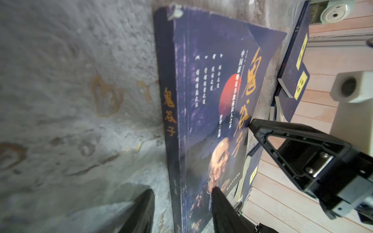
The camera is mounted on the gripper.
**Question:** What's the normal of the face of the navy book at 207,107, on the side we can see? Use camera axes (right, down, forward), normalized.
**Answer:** (0.72, 0.31, -0.62)

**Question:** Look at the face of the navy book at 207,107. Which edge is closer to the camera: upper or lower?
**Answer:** The upper edge.

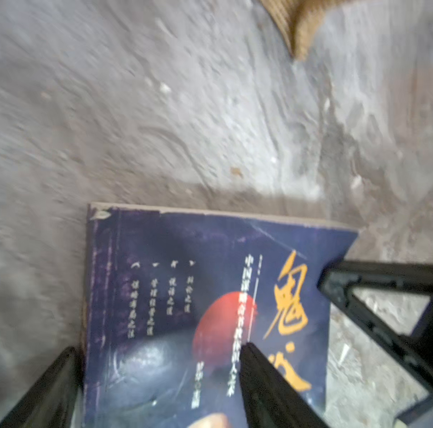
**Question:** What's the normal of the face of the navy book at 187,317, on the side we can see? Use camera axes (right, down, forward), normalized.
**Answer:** (0.64, 0.11, -0.76)

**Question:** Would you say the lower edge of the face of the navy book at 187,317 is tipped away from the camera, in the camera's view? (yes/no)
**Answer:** Yes.

